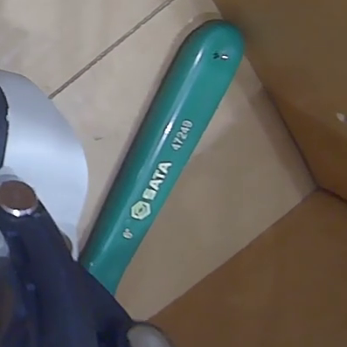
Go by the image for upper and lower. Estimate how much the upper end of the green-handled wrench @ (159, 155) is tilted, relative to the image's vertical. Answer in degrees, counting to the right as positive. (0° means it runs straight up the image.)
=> 28
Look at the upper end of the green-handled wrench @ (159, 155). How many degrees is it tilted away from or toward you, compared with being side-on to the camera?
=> 8 degrees toward me
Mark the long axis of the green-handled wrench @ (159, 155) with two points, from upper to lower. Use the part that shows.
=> (227, 22) and (92, 279)
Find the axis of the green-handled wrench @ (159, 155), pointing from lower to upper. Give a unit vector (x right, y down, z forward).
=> [0.45, -0.88, -0.15]
